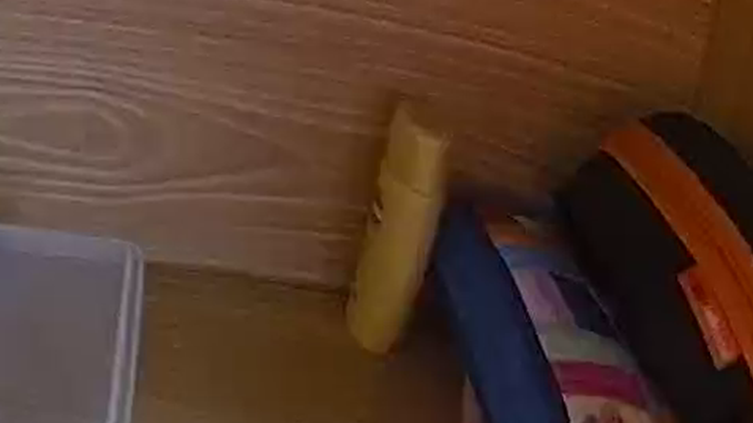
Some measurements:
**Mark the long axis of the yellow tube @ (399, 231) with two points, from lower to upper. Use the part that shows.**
(366, 354) and (426, 107)

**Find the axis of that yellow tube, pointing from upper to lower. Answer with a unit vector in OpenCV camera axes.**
x=-0.23, y=0.89, z=0.39

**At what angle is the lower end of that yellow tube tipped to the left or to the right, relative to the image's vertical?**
14 deg left

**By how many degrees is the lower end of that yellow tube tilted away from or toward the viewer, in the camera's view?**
24 deg away

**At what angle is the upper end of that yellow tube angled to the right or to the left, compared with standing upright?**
1 deg left

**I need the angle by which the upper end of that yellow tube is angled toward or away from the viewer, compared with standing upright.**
0 deg

